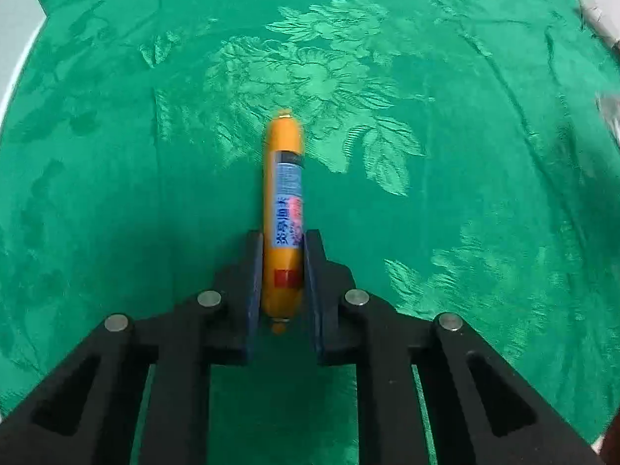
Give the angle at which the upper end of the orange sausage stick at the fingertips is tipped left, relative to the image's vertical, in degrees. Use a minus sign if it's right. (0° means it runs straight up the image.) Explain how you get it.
Ends: upper (283, 110); lower (283, 332)
Result: 0
